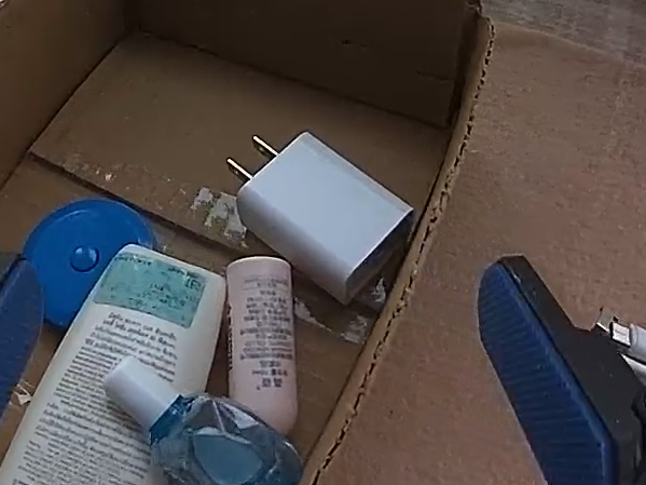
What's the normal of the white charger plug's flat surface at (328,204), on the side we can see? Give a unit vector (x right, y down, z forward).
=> x=-0.02, y=-0.44, z=-0.90
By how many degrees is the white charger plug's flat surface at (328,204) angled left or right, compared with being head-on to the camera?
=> 1 deg left
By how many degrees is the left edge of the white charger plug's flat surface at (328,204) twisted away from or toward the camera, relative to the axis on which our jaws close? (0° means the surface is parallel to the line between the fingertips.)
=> 6 deg away
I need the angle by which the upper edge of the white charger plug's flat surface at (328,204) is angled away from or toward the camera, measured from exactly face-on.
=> 30 deg away
